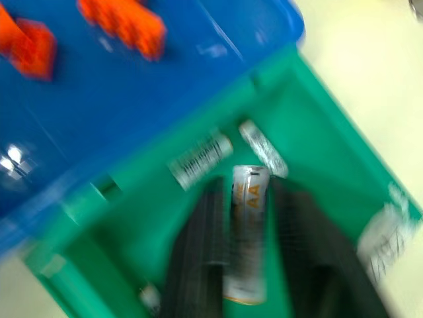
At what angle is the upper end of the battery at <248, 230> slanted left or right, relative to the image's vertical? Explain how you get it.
Ends: upper <249, 165>; lower <246, 304>
Result: 1° right
